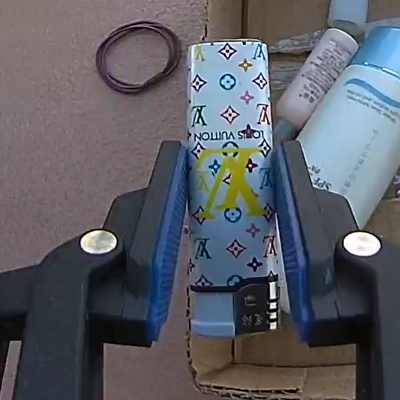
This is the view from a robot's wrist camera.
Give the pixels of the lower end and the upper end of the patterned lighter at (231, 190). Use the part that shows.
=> (232, 338) and (230, 39)
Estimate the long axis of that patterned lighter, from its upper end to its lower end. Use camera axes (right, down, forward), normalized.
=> (-0.01, 1.00, -0.04)
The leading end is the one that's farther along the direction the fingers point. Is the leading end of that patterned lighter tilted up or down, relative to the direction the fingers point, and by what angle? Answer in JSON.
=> {"direction": "up", "degrees": 53}
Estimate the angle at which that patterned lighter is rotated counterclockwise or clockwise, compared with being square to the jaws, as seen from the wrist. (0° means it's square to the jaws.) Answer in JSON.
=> {"direction": "counterclockwise", "degrees": 1}
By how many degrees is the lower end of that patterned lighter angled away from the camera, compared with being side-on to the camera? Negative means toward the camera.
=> -4
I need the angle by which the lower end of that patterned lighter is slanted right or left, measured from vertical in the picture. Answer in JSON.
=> {"direction": "none", "degrees": 0}
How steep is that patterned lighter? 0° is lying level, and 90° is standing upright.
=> 11°
